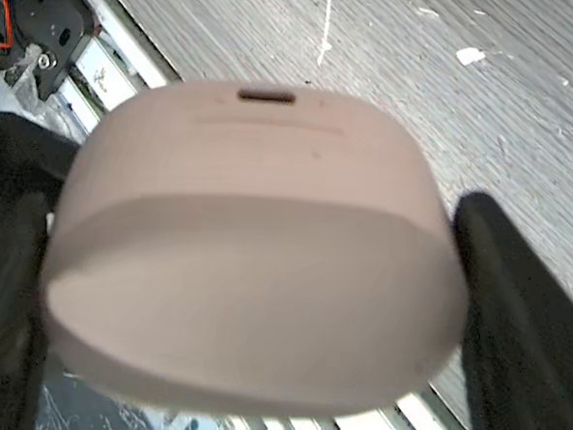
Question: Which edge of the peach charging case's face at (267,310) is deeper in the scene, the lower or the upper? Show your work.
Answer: Normal (right, down, forward): x=0.04, y=0.67, z=-0.74
Result: lower

